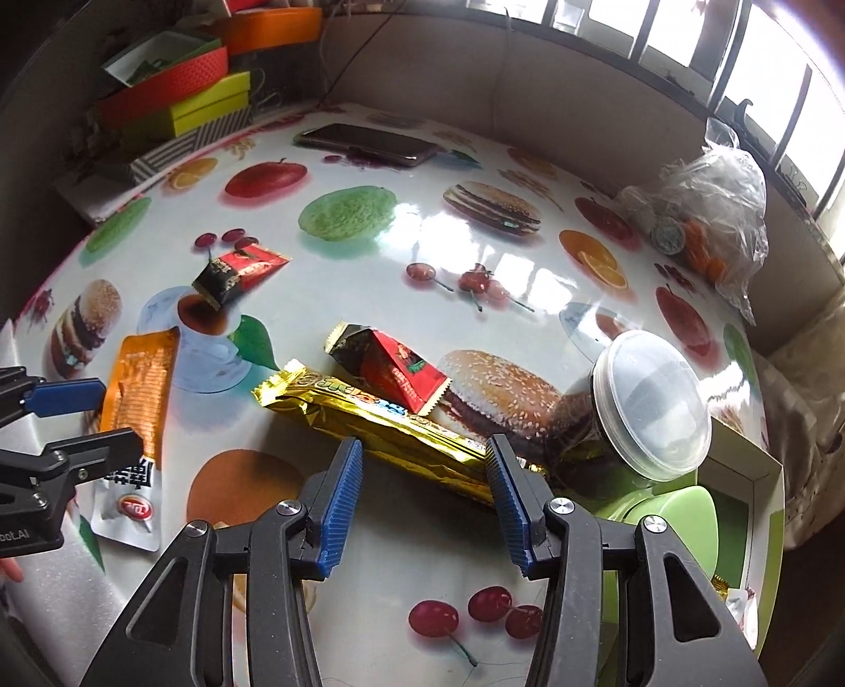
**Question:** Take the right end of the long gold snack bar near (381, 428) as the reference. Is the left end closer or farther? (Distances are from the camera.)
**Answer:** farther

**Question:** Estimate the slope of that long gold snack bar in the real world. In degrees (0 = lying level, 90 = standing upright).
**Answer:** 0 degrees

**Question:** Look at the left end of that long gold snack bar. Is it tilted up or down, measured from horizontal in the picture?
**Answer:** up

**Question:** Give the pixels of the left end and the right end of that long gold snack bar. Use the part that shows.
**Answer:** (266, 366) and (500, 482)

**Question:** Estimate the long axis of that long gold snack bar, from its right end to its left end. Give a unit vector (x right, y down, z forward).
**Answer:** (-0.90, -0.41, 0.12)

